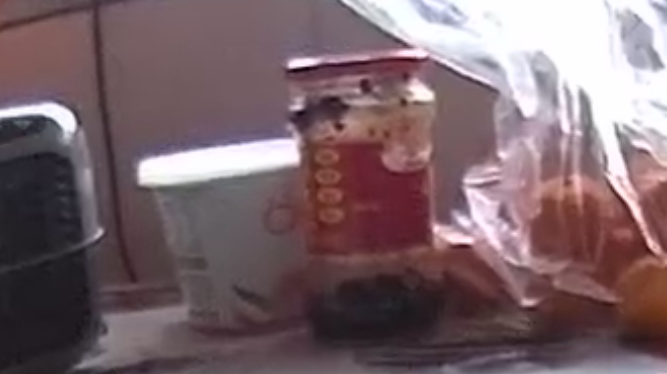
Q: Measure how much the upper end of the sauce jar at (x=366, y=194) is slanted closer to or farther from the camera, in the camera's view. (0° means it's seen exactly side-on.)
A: Closer by 7°
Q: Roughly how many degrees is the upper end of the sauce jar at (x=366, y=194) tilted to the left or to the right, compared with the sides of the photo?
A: Left by 1°
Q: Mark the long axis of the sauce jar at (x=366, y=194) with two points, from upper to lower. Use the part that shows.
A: (x=363, y=51) and (x=370, y=338)
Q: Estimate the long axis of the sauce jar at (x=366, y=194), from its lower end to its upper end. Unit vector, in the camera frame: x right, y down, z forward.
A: x=-0.05, y=-0.99, z=-0.12
